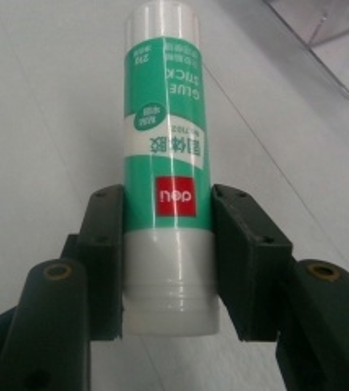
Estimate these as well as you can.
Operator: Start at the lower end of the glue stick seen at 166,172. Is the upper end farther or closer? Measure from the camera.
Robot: farther
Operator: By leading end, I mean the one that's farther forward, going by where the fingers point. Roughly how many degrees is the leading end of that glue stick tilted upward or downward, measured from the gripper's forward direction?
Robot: up by 59 deg
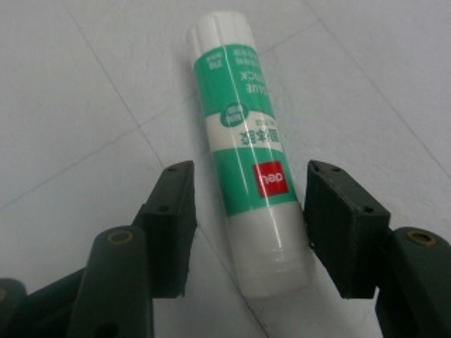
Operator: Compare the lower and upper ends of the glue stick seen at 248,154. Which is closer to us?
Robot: lower
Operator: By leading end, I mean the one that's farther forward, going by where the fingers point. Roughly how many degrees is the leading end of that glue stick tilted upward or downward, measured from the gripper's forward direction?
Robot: up by 63 deg
